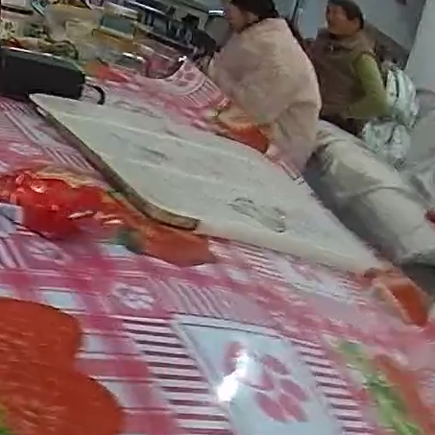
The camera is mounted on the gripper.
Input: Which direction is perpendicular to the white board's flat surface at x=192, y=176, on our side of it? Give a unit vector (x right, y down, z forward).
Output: (0.43, -0.84, -0.33)
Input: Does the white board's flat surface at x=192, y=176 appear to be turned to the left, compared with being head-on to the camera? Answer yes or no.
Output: no
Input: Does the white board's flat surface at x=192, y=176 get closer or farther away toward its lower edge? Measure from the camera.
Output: closer
